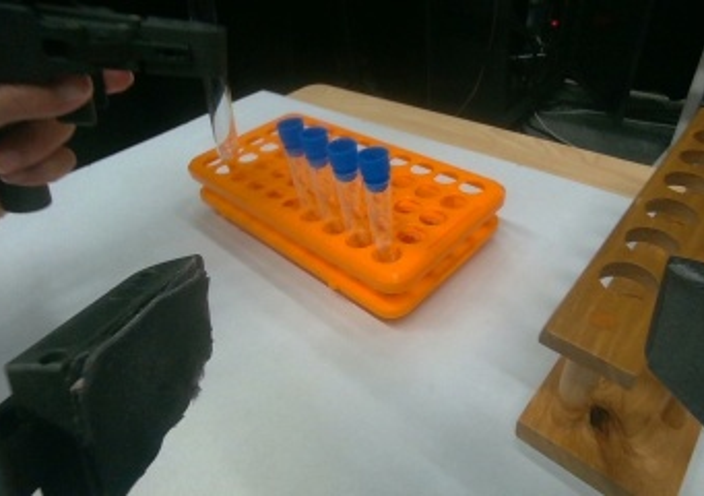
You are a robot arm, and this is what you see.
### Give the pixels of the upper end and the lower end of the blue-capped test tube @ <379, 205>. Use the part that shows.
<373, 147> and <385, 262>

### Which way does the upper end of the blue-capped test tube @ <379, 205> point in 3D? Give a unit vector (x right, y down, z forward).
x=-0.13, y=-0.71, z=-0.70

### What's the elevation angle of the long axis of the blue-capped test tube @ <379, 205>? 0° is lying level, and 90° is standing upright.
85°

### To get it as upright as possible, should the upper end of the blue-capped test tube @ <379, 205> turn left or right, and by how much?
0°

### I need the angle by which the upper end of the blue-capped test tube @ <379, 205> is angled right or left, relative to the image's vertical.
6° left

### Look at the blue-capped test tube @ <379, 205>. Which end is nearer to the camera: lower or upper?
upper

